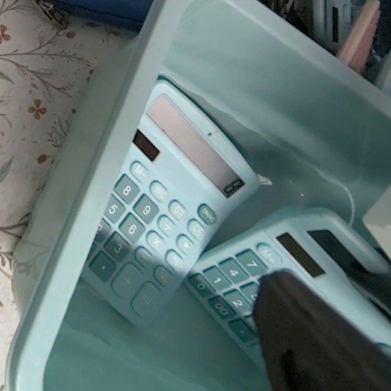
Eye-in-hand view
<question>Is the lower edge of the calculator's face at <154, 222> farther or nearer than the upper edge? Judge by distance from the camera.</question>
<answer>Farther.</answer>
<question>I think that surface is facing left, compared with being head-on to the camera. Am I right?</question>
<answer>No.</answer>
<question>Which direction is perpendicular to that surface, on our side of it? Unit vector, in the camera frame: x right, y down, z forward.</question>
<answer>(0.47, 0.24, -0.85)</answer>
